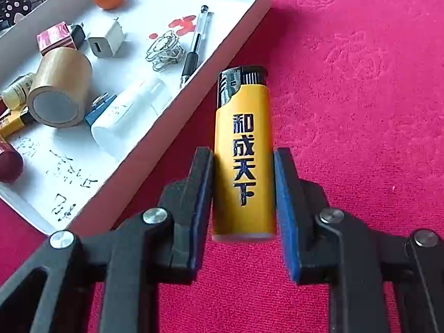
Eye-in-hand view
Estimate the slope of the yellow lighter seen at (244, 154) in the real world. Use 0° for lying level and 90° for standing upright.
10°
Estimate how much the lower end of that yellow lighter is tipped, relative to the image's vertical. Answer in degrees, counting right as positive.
0
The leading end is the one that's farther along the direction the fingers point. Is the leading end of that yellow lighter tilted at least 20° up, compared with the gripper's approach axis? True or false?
True
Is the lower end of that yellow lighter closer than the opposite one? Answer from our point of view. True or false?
True
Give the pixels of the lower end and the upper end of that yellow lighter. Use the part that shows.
(244, 241) and (244, 65)
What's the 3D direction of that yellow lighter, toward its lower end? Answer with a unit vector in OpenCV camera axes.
(-0.03, 0.94, -0.34)
